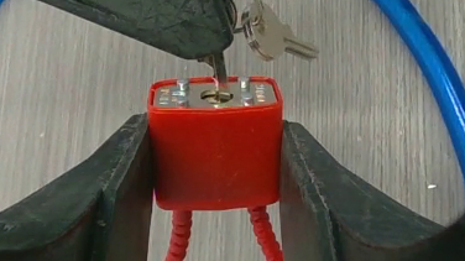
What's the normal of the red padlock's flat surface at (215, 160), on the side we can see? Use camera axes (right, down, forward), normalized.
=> [0.06, 0.43, -0.90]
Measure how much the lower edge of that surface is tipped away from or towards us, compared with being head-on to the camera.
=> Away by 29 degrees
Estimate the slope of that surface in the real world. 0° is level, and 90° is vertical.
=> 49 degrees
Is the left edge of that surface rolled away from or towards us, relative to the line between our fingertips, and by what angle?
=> Towards by 2 degrees
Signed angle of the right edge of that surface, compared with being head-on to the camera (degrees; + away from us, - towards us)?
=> 2
